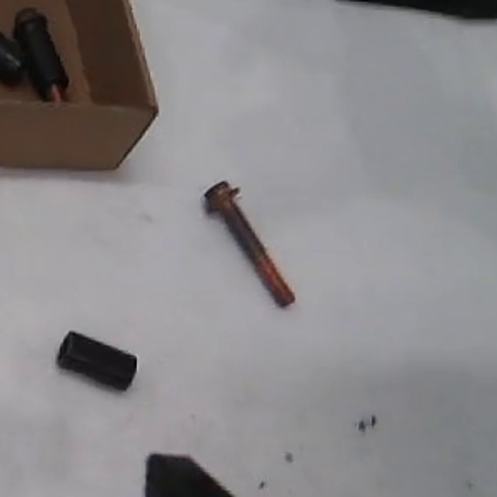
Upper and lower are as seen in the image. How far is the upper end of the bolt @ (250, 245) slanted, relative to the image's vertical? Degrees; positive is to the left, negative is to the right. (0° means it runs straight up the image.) 33
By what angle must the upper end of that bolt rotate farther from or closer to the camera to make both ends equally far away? turn it 5° closer to the camera
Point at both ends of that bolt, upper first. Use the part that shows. (213, 186) and (289, 305)
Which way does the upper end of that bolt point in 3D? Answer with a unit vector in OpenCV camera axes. [-0.52, -0.85, 0.08]
